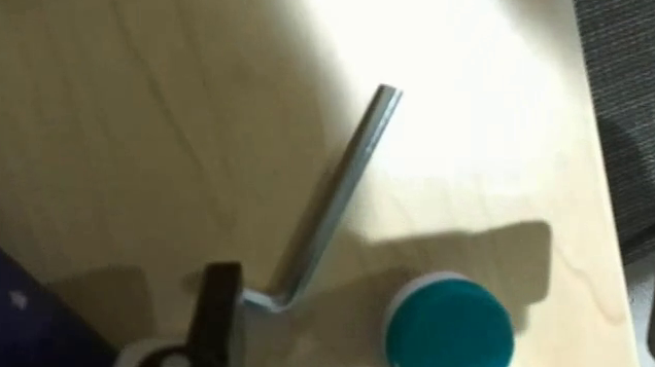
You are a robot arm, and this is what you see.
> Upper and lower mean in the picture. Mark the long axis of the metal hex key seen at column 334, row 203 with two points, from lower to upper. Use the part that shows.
column 275, row 318 and column 393, row 86
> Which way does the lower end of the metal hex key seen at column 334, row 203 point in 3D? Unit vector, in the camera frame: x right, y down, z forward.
[-0.45, 0.89, 0.09]
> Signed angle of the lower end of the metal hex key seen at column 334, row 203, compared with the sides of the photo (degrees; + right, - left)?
-27
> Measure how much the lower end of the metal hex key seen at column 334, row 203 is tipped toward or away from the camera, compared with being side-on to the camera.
Away by 6 deg
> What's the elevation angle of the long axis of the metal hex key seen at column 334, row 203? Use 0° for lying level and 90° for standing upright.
0 deg
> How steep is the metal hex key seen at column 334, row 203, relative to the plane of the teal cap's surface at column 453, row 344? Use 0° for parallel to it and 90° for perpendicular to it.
0 deg
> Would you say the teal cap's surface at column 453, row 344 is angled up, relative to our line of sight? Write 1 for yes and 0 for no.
0
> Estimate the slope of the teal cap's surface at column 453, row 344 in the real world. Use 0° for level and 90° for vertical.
8 deg
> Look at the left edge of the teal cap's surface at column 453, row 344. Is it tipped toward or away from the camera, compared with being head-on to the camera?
Toward
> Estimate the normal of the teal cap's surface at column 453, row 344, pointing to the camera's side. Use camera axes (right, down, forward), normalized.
[0.11, 0.16, -0.98]
